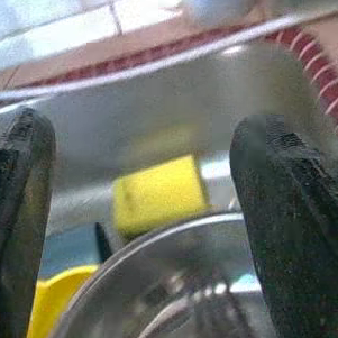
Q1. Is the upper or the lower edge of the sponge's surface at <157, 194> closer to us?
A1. The lower edge

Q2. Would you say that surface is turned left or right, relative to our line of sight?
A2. Left

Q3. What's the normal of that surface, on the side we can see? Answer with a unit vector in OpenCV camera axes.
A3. [-0.30, -0.53, -0.79]

